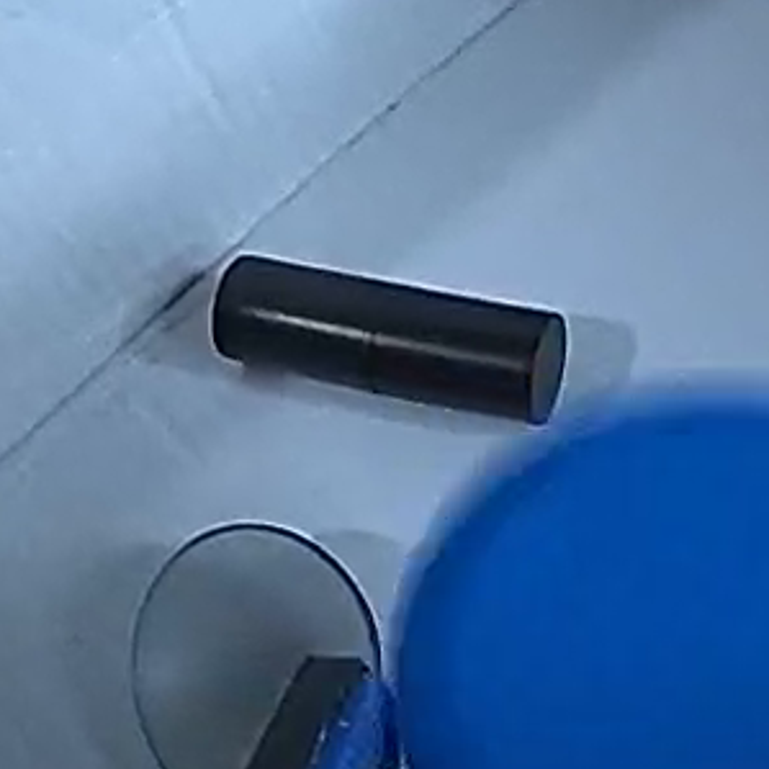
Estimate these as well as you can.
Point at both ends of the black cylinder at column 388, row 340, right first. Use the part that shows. column 567, row 379 and column 209, row 299
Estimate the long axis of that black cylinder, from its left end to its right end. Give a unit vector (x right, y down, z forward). [0.92, 0.21, -0.33]
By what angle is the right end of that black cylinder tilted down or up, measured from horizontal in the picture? 13° down
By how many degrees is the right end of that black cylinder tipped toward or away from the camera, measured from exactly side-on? 20° toward the camera
